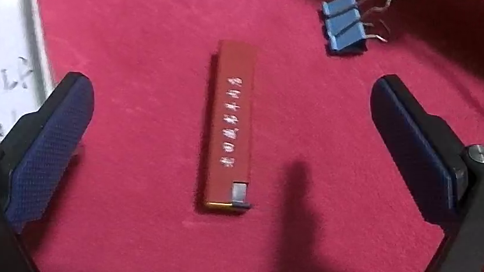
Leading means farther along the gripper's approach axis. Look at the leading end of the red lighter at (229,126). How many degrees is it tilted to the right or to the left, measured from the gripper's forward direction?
3 degrees to the right
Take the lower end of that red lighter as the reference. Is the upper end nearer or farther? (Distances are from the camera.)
farther
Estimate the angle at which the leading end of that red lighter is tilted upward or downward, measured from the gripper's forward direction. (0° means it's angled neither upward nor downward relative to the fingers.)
31 degrees upward
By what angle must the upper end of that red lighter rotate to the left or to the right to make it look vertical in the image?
turn it 3 degrees to the left
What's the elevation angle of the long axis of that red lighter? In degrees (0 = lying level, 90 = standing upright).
0 degrees
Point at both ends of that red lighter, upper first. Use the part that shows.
(233,40) and (224,212)
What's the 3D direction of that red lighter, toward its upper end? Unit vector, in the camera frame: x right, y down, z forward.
x=0.03, y=-0.94, z=0.33
